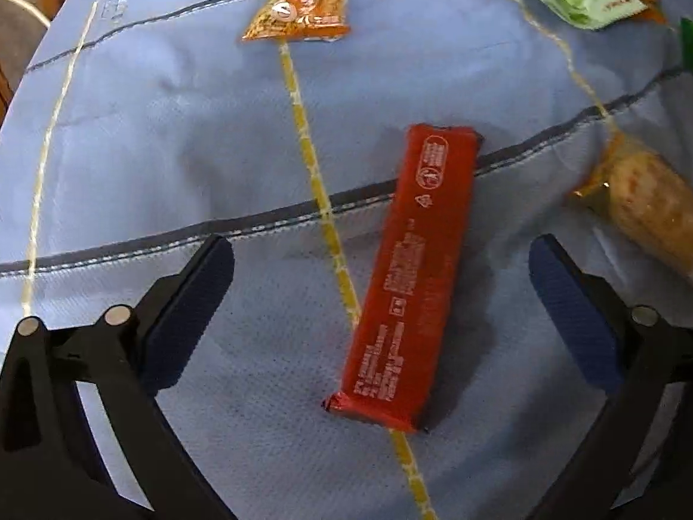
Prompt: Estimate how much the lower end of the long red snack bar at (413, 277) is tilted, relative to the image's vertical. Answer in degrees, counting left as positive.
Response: 13

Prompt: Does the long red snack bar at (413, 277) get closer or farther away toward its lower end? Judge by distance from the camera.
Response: closer

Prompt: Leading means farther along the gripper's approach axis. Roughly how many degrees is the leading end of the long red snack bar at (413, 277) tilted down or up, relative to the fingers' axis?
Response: 38° up

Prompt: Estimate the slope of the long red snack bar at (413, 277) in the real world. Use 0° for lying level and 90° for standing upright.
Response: 0°

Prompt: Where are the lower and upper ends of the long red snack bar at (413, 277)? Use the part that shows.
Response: (375, 427) and (445, 123)

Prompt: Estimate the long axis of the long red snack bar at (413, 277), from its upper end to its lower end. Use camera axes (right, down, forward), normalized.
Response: (-0.28, 0.92, -0.26)

